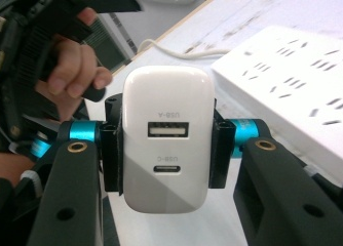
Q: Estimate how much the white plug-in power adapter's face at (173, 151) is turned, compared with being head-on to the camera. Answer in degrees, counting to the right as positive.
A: 7
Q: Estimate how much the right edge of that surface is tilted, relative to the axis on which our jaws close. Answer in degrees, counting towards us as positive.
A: 2
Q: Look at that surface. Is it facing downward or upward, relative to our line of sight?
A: down
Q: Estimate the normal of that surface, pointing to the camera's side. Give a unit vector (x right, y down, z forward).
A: (0.11, 0.23, -0.97)
